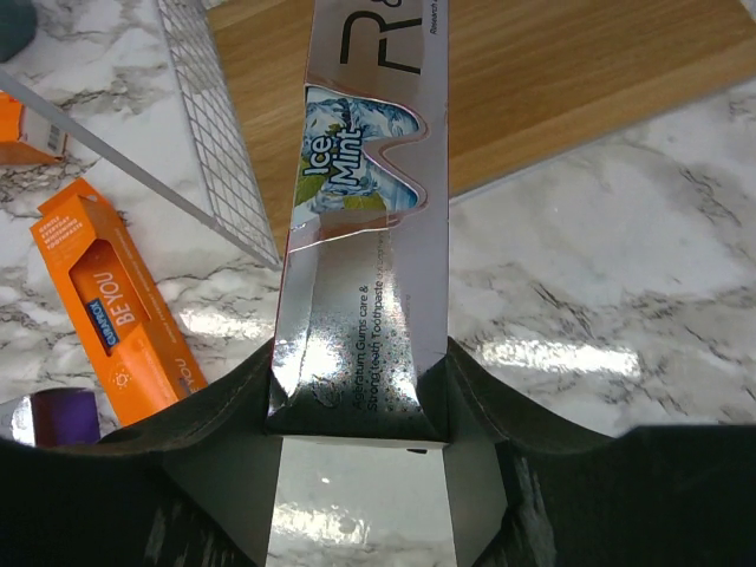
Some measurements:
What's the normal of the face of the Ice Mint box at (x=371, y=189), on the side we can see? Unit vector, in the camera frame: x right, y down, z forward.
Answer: x=0.02, y=-0.29, z=-0.96
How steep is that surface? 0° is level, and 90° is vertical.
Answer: 12°
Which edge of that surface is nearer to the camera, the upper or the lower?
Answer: lower
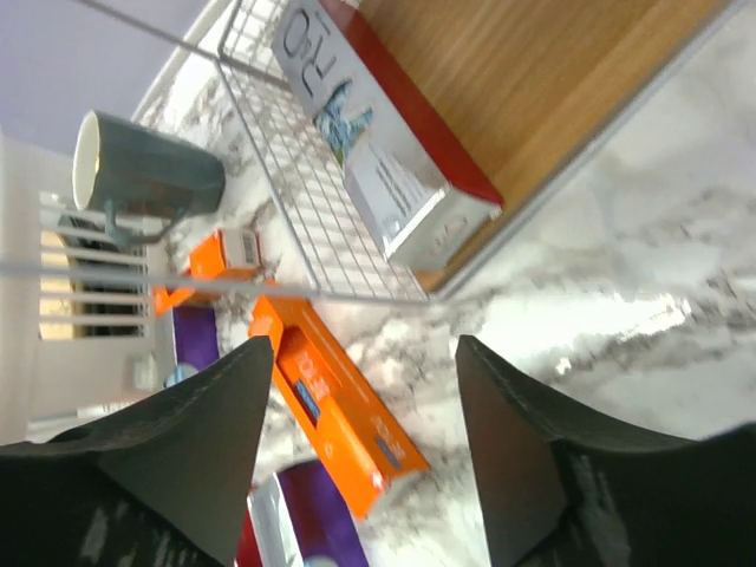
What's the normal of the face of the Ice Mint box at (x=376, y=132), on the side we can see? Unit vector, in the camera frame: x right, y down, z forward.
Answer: x=-0.68, y=-0.09, z=-0.73
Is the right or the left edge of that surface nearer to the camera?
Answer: right
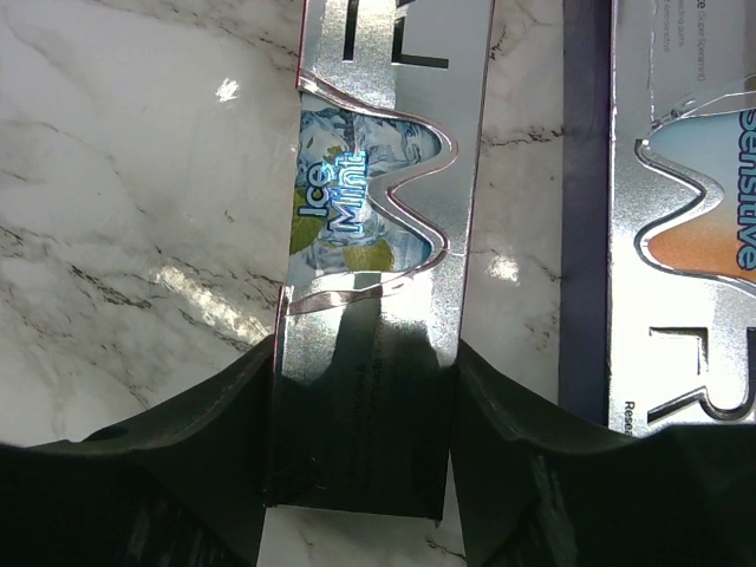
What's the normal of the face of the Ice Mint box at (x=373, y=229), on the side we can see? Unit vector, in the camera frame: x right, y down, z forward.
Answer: x=-0.04, y=-0.01, z=-1.00
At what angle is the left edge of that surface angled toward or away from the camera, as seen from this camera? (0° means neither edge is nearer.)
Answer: 3° away
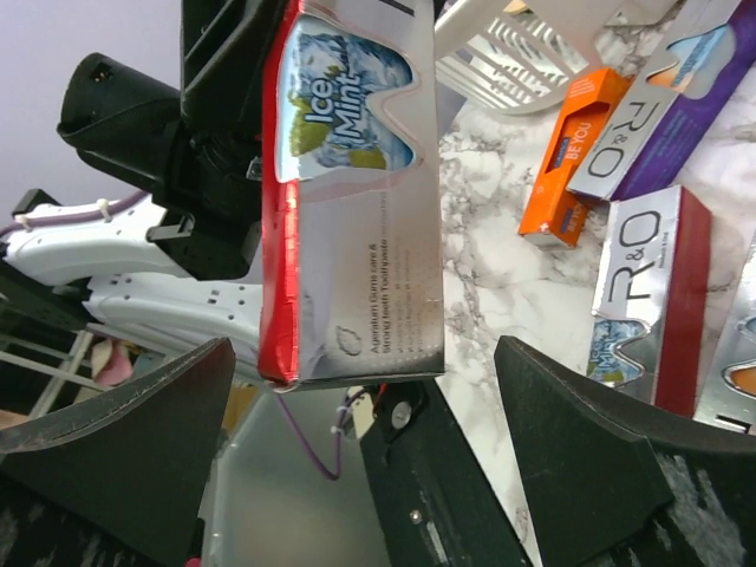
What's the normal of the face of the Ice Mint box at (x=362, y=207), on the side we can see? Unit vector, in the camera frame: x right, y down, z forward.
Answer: x=0.38, y=-0.12, z=-0.92
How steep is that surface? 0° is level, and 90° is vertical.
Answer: 83°
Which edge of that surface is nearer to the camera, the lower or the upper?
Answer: lower
